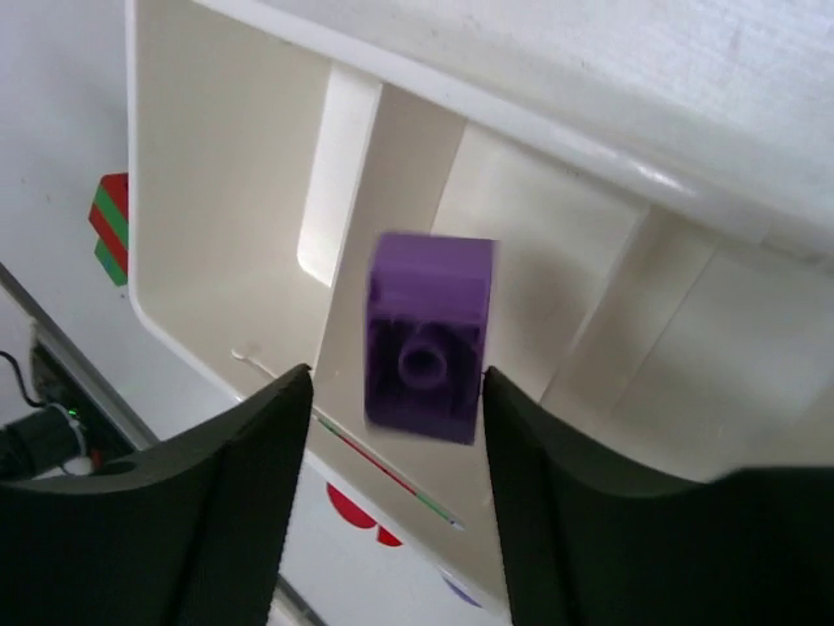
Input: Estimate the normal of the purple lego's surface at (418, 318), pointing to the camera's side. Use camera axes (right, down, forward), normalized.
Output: (-0.25, 0.33, -0.91)
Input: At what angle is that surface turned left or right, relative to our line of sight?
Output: 15 deg left
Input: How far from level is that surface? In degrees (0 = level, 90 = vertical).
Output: 18 deg
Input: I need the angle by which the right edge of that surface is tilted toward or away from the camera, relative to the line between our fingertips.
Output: 14 deg toward
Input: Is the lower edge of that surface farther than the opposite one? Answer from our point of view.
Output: Yep
